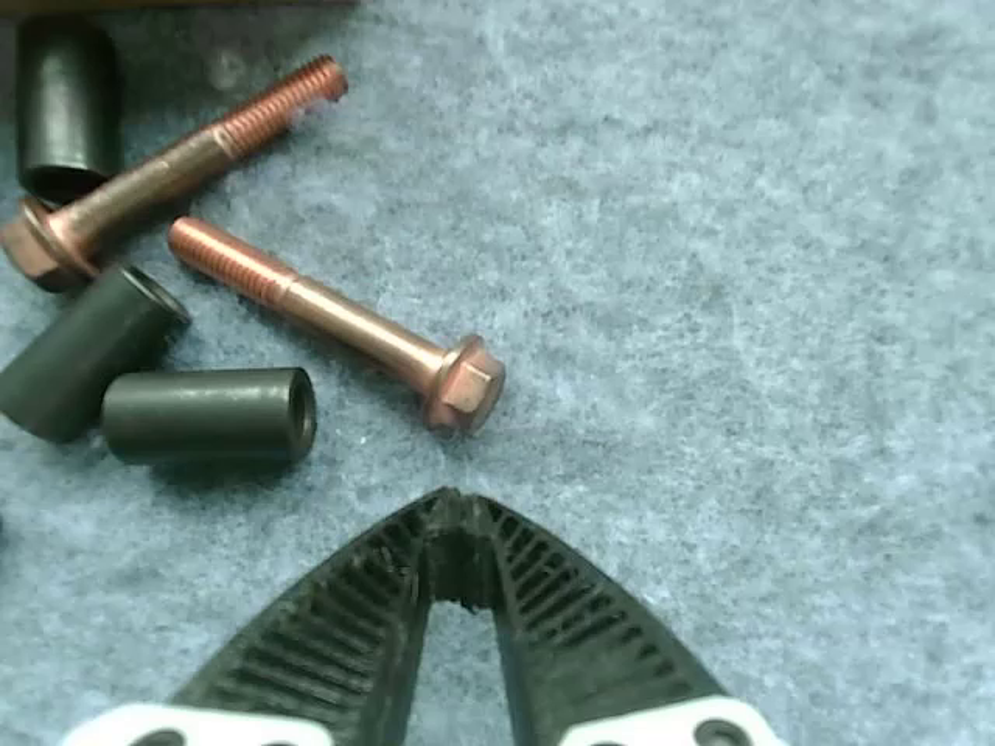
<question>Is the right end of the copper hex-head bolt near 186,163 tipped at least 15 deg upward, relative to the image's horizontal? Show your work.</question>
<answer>Ends: right 341,70; left 16,267
Result: yes</answer>
